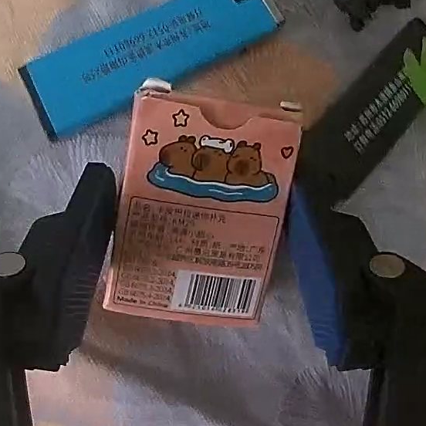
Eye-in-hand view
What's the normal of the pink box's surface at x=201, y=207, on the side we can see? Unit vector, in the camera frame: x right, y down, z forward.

[0.15, 0.17, -0.97]

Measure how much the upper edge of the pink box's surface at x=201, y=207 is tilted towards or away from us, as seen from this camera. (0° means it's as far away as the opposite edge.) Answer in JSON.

{"direction": "towards", "degrees": 10}

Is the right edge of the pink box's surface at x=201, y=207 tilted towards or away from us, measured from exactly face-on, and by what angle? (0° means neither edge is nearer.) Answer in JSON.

{"direction": "away", "degrees": 7}

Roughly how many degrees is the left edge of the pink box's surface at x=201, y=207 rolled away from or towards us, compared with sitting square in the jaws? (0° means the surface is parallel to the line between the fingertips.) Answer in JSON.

{"direction": "towards", "degrees": 6}

